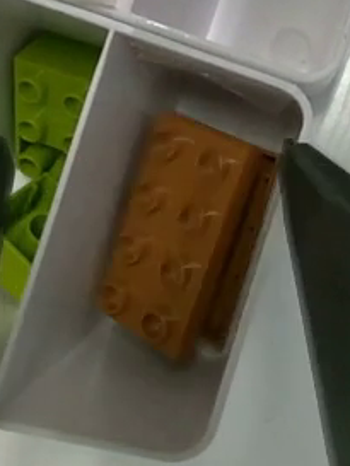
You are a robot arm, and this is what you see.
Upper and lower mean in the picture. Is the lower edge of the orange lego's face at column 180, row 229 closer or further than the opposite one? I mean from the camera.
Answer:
Further.
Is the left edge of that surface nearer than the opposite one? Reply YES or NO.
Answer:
NO
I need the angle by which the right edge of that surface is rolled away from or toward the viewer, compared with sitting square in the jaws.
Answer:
17 deg toward.
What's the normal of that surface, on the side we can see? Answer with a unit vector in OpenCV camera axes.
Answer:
x=-0.28, y=0.22, z=-0.93
